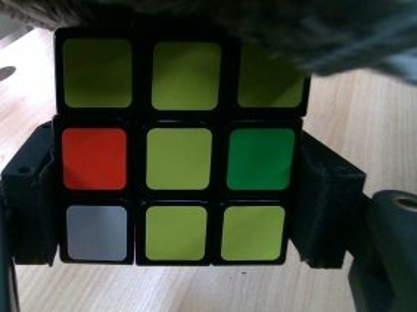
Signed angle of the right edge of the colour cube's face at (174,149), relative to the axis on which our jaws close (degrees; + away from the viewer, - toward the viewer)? -2
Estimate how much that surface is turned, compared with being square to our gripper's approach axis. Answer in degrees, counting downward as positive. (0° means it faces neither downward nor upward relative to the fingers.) -7
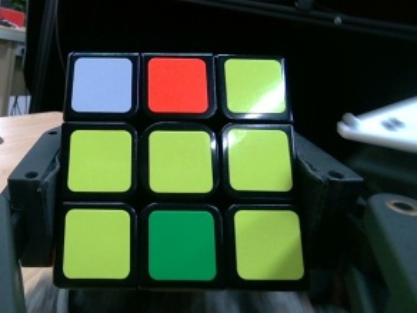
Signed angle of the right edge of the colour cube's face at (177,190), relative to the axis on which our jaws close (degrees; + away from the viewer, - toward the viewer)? -5
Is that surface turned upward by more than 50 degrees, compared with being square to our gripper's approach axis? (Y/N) N
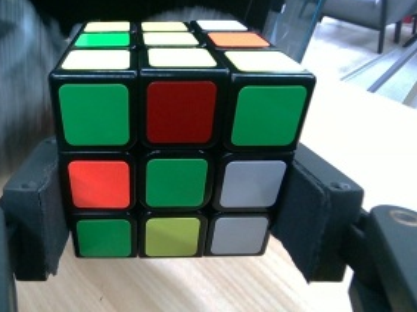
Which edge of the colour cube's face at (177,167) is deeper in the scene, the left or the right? right
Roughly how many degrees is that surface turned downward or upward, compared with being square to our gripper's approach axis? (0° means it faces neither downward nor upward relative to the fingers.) down by 11 degrees
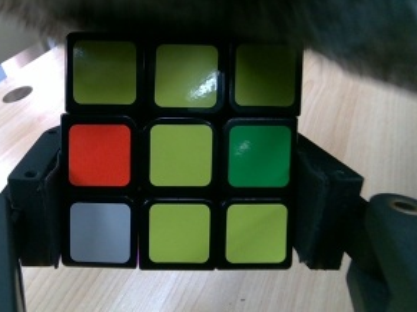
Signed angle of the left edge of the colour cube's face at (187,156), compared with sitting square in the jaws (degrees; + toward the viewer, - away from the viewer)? -2
